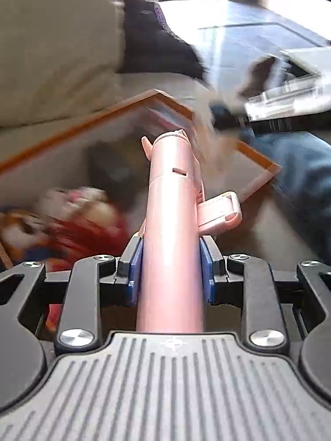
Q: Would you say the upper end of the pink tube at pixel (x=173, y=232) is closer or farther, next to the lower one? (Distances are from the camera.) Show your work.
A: Ends: upper (x=176, y=130); lower (x=170, y=333)
Axis, lower to upper (right, down, forward): [0.04, -0.75, 0.67]
Result: farther
